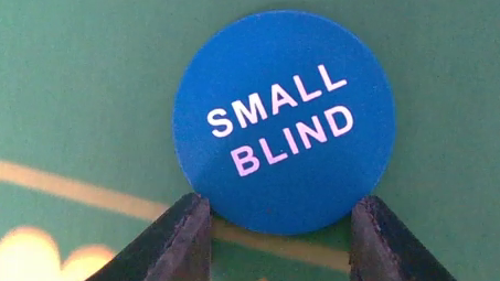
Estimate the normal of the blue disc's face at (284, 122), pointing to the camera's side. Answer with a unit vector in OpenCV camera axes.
[-0.09, 0.13, -0.99]
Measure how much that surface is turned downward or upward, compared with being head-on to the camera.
Downward by 5°.
